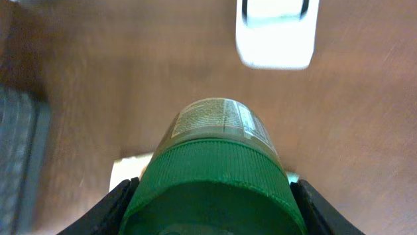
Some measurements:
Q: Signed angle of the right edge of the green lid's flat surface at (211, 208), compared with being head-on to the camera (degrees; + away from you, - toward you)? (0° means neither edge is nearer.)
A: -1
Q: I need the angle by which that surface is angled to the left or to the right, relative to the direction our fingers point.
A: 1 degree to the left.
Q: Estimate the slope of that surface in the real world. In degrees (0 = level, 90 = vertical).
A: 31 degrees.
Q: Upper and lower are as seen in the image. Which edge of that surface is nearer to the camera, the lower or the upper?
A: The upper edge.
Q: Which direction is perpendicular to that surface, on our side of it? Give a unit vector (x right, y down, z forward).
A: x=-0.03, y=0.23, z=-0.97
